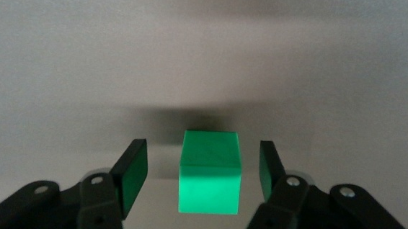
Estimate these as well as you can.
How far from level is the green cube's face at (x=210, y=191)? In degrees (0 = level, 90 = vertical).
3°
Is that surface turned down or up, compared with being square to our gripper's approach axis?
down
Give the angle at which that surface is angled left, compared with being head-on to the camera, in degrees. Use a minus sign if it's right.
2
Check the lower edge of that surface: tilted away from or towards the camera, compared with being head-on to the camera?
away
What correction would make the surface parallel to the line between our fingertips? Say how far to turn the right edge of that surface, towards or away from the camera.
0°
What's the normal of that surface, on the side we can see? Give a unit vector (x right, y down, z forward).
x=-0.05, y=0.42, z=-0.91
